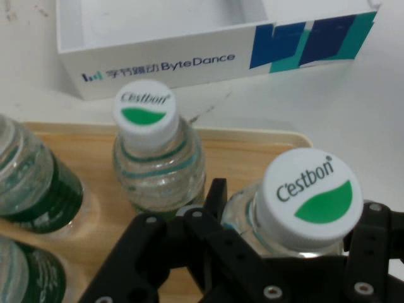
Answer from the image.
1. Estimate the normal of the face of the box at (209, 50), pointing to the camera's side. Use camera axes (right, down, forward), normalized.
x=0.18, y=0.90, z=-0.40
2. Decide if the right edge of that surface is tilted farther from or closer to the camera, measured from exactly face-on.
farther from the camera
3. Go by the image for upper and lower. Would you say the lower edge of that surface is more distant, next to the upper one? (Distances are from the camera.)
yes
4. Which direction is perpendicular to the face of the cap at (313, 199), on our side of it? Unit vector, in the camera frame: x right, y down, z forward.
x=-0.04, y=-0.55, z=-0.83
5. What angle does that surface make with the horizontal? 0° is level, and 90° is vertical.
9 degrees
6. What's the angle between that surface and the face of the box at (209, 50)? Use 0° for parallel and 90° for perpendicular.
81 degrees
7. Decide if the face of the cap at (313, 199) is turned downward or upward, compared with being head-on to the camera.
upward
